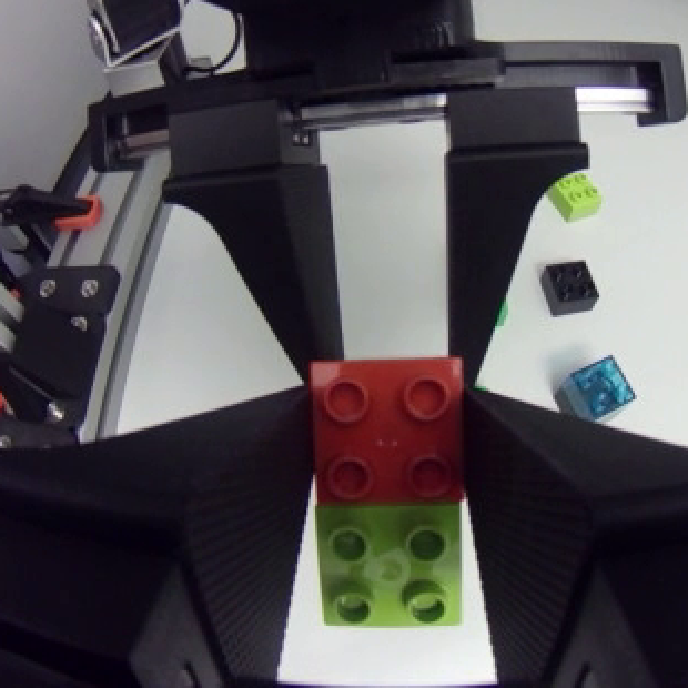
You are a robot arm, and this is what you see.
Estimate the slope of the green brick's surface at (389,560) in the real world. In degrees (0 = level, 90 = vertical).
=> 21 degrees
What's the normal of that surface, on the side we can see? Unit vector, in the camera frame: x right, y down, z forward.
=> (-0.12, -0.09, -0.99)
